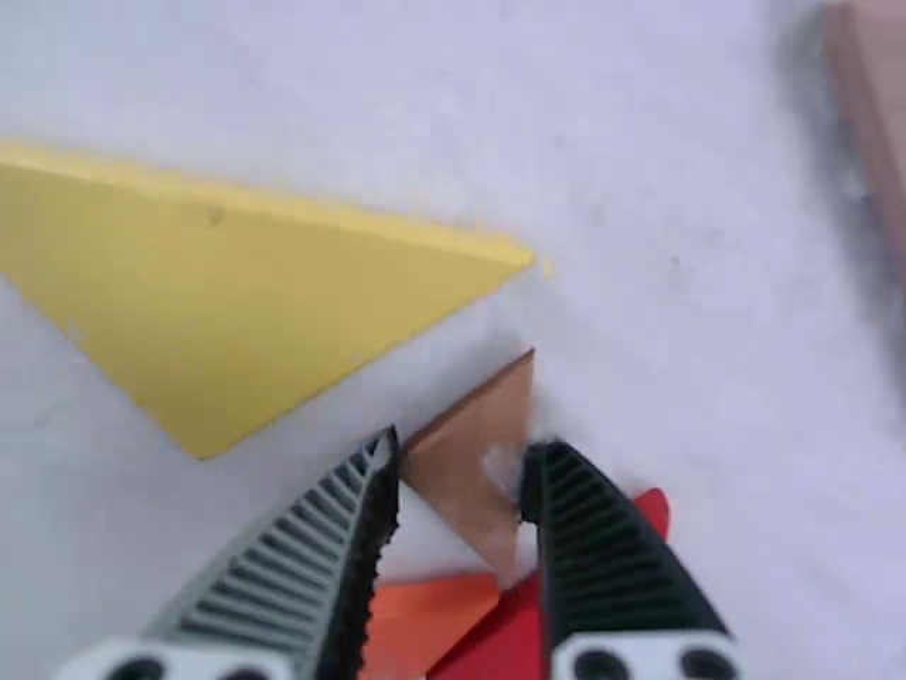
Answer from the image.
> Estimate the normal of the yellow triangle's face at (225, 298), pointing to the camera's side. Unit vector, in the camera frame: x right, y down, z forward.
(0.03, 0.44, -0.90)
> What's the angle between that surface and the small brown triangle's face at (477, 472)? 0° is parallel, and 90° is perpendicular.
3 deg
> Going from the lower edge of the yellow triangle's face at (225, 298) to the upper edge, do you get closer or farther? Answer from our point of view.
closer
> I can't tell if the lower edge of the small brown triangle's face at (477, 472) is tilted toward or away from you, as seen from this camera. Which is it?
away from me
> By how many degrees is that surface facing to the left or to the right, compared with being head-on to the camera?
7 deg to the right
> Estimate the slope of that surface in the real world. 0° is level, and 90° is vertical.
2 deg
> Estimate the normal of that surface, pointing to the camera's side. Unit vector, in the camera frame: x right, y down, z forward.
(0.07, 0.48, -0.88)
